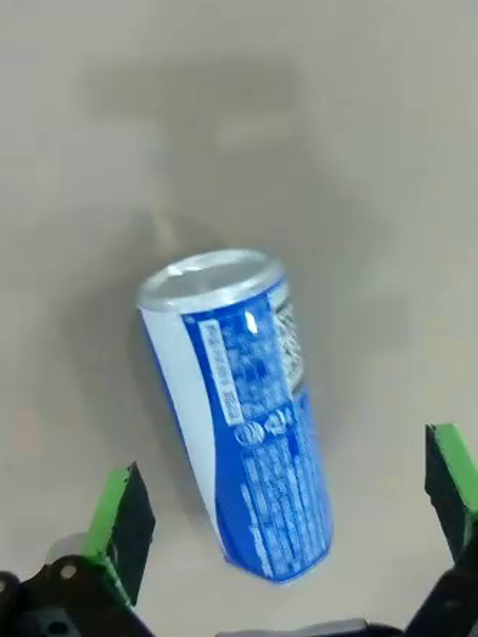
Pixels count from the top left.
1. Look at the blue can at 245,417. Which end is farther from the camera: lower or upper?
the lower end
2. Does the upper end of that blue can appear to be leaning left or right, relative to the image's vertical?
left
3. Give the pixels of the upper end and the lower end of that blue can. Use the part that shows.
208,251 and 285,583
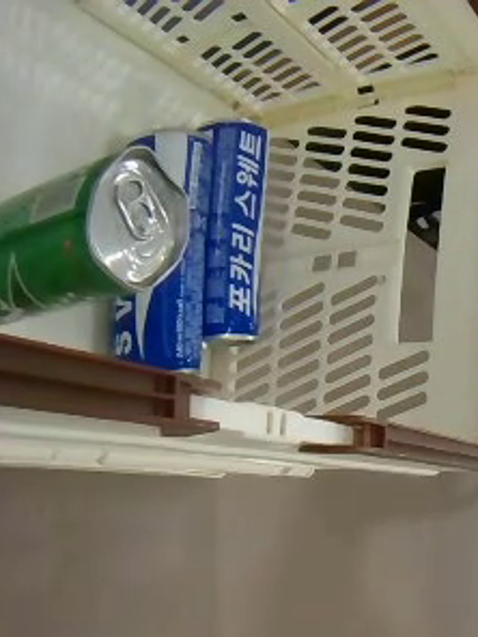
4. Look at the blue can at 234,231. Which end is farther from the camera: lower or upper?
the upper end
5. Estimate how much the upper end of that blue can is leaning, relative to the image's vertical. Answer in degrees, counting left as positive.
-4
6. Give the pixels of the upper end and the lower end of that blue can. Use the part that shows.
244,121 and 230,342
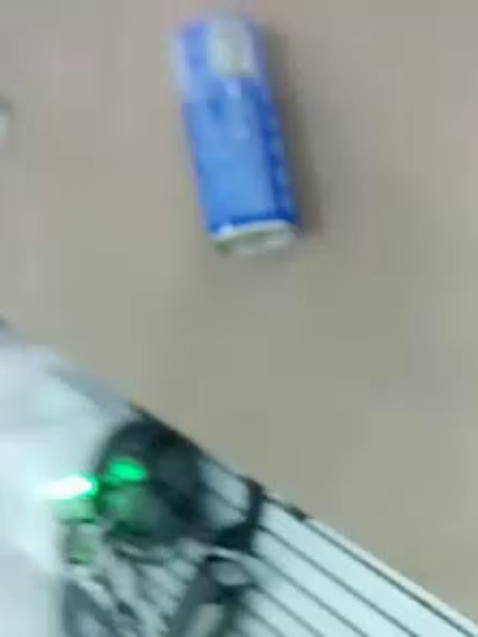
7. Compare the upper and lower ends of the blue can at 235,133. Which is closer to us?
the lower end
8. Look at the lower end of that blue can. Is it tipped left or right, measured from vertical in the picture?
right
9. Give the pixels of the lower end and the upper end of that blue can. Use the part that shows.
258,251 and 210,17
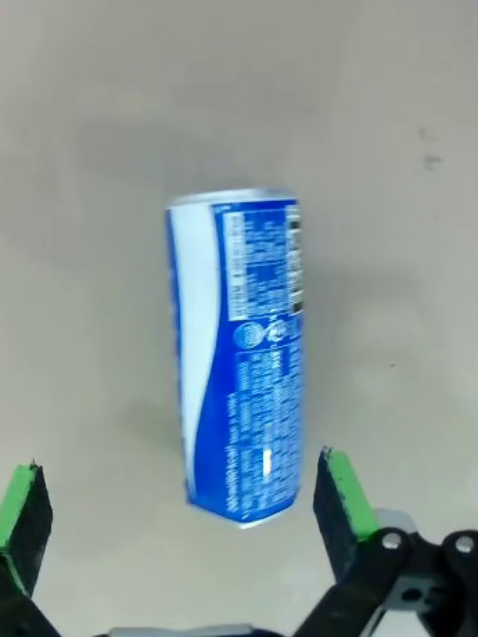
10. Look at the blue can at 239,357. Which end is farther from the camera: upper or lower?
the lower end
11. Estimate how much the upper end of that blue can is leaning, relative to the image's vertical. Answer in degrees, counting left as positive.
3
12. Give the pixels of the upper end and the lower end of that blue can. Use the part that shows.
229,190 and 244,524
